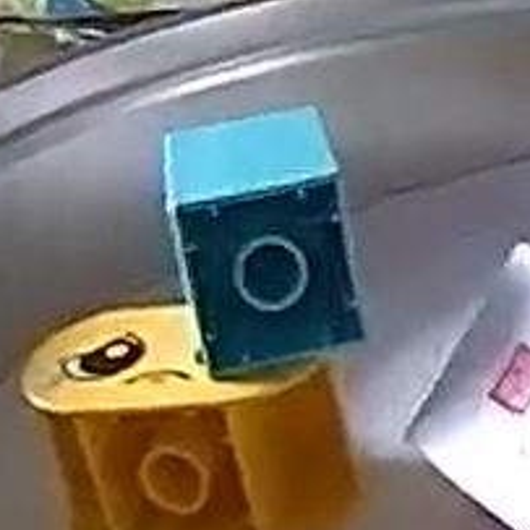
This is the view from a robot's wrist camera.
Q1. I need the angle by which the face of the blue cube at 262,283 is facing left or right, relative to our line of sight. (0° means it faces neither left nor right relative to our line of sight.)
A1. Right by 2 deg.

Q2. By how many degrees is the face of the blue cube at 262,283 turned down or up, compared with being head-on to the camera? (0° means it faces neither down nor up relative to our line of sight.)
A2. Down by 20 deg.

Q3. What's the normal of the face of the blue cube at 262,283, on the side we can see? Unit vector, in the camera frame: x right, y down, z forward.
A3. x=0.03, y=0.33, z=-0.94

